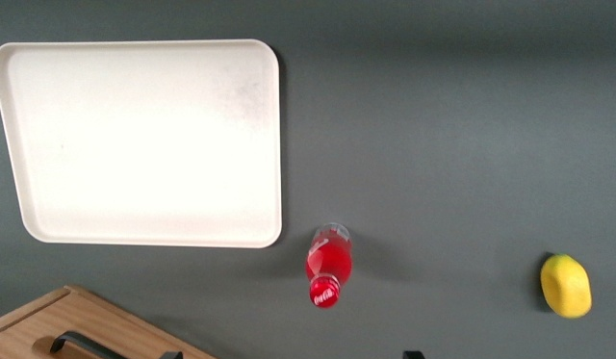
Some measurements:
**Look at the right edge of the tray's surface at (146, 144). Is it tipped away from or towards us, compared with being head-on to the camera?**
towards

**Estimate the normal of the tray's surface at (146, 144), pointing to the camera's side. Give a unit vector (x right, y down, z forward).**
[-0.09, 0.10, -0.99]

